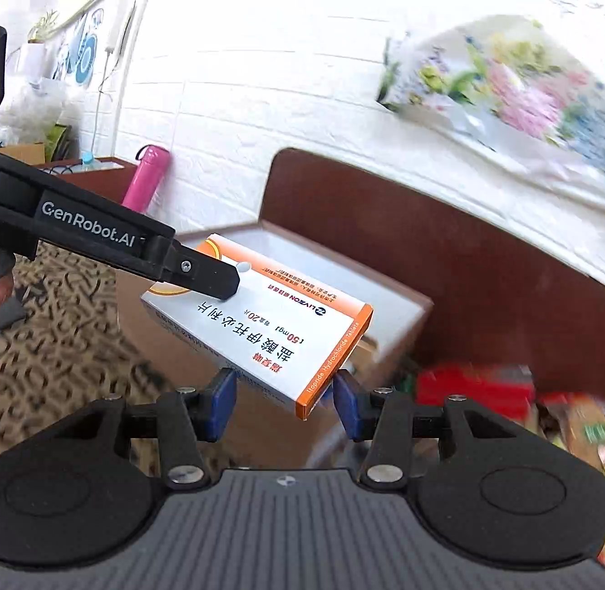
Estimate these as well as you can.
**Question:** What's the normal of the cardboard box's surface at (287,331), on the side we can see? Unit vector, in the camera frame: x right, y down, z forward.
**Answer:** (0.02, -0.67, -0.75)

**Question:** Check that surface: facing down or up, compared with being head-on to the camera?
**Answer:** Up

